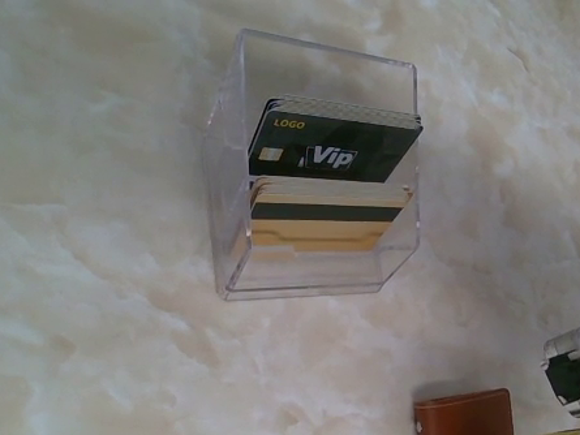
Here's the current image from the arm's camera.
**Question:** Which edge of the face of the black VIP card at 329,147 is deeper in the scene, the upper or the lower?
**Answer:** The lower edge

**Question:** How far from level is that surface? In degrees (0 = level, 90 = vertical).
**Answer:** 68 deg

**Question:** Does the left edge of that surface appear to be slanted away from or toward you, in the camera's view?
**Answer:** Toward me

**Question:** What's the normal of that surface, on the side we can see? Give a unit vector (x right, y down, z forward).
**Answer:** [0.24, 0.78, -0.58]

